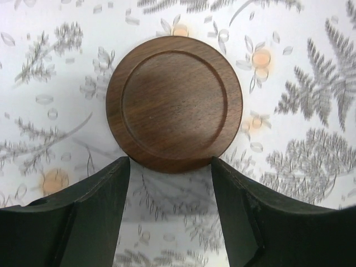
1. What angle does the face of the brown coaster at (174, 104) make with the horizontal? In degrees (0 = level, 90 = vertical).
1°
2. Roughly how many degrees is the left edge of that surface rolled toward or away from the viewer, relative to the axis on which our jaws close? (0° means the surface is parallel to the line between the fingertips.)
toward the viewer by 1°
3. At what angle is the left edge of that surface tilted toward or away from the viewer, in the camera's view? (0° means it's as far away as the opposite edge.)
toward the viewer by 1°
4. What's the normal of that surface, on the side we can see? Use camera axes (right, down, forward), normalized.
(0.03, 0.07, -1.00)
